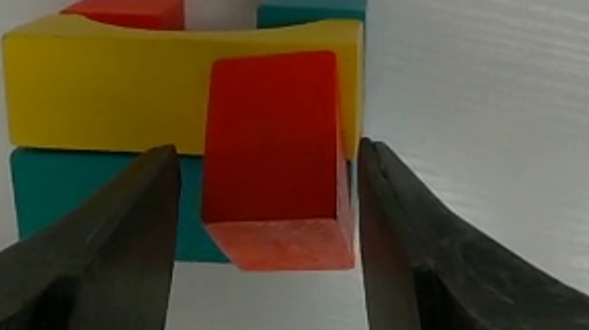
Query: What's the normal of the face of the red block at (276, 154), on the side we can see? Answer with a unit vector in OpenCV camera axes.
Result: [-0.15, -0.33, -0.93]
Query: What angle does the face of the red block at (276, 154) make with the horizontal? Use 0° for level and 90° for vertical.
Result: 41 deg
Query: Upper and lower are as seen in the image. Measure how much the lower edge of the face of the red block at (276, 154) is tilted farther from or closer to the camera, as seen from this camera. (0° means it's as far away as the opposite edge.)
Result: 20 deg closer
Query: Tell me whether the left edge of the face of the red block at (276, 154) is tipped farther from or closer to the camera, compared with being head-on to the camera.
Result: farther
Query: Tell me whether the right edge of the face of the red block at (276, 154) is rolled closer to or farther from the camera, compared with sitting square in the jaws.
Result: closer
